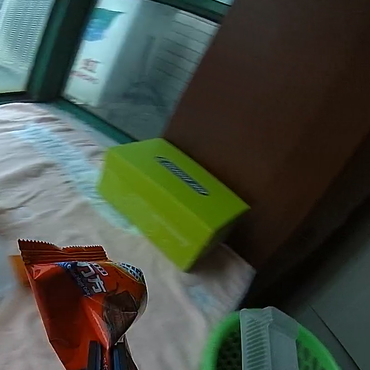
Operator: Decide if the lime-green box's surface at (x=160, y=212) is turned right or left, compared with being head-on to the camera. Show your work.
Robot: Normal (right, down, forward): x=-0.53, y=0.20, z=-0.83
Result: left
